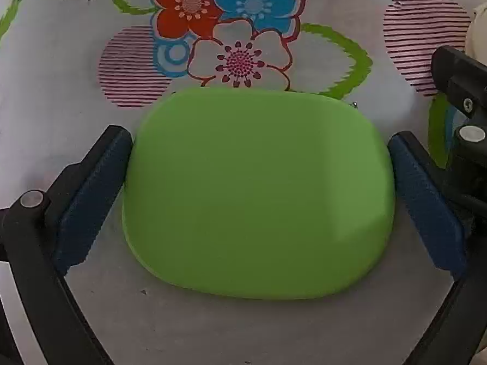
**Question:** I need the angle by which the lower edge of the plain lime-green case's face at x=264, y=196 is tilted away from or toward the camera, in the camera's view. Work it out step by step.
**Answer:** Normal (right, down, forward): [-0.04, -0.09, -1.00]
Result: toward the camera by 3°

